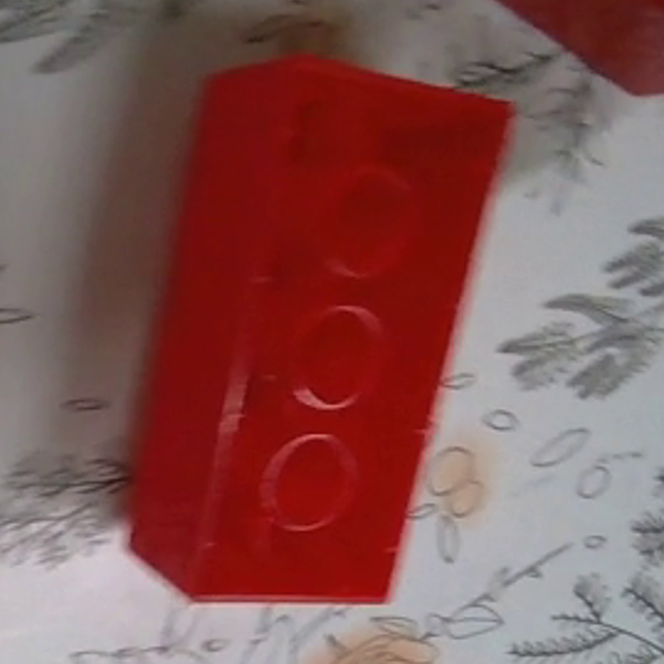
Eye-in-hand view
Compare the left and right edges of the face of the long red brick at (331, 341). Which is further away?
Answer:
the right edge
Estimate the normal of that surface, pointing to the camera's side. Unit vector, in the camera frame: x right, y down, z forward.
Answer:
[0.56, 0.12, -0.82]
